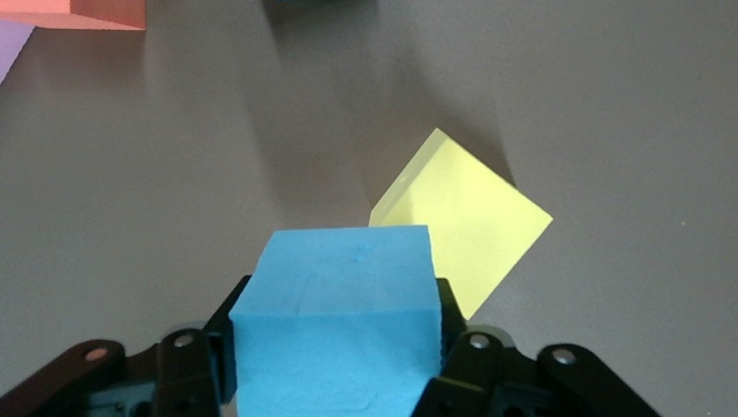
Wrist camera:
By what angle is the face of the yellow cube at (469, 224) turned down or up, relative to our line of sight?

17 degrees down.

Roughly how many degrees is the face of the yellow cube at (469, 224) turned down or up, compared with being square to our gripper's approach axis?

2 degrees down.

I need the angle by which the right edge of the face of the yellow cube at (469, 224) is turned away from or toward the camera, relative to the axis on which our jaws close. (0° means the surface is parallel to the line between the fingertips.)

2 degrees toward.

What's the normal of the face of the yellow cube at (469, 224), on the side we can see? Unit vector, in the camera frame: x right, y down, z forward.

(-0.05, 0.26, -0.97)

